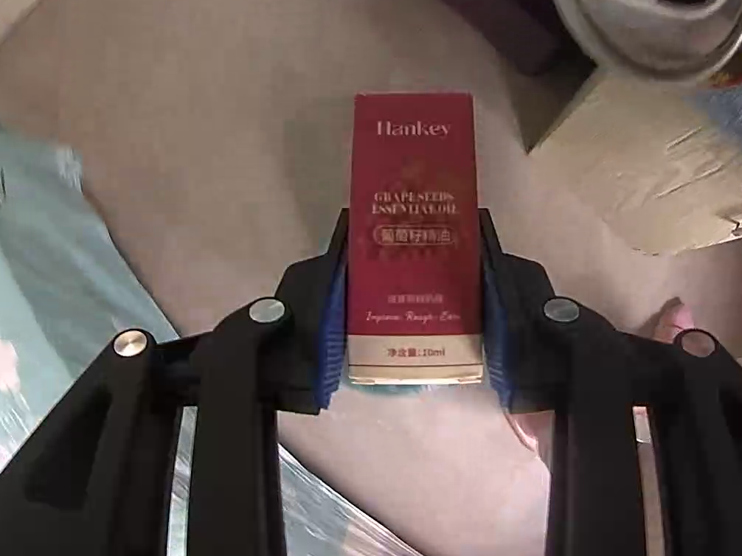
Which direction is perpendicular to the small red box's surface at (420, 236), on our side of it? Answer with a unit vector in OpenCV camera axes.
[-0.07, -0.14, -0.99]
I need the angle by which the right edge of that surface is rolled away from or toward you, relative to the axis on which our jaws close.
1° away
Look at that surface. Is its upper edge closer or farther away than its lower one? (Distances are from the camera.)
Farther away
